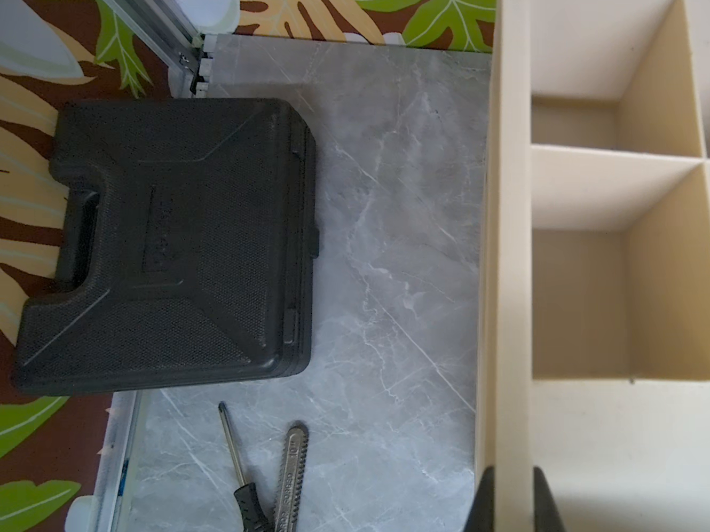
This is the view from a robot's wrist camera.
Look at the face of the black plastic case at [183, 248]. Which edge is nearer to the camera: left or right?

Right

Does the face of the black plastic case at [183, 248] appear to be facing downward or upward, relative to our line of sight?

Up

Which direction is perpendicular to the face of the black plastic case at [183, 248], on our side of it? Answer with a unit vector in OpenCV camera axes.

[-0.28, -0.27, -0.92]

